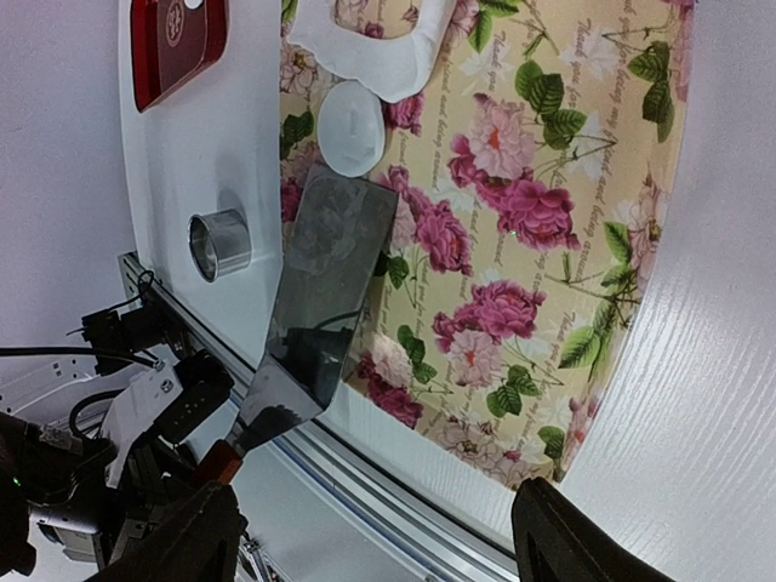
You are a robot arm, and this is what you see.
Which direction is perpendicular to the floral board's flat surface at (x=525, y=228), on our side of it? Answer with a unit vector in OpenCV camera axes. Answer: [-0.67, 0.30, -0.68]
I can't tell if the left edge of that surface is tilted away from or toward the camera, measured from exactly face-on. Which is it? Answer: Away from the camera.
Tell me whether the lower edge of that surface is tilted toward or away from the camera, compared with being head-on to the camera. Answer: Away from the camera.
